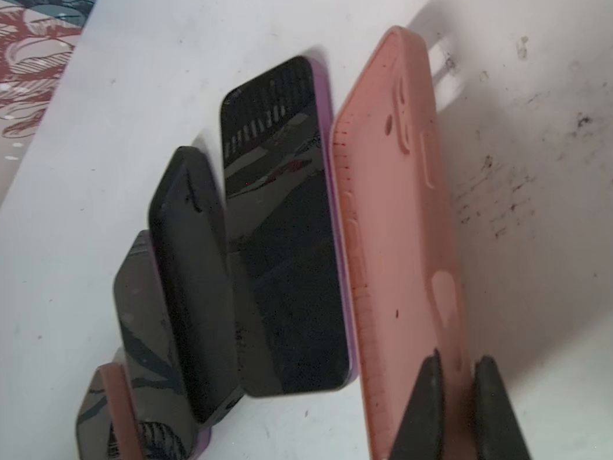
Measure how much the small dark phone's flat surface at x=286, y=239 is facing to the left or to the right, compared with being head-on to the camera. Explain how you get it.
Normal (right, down, forward): x=-0.78, y=0.03, z=-0.62
Result: left by 54°

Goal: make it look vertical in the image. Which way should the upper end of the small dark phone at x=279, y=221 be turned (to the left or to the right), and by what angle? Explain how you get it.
Ends: upper x=269, y=56; lower x=290, y=402
Result: turn it right by 3°

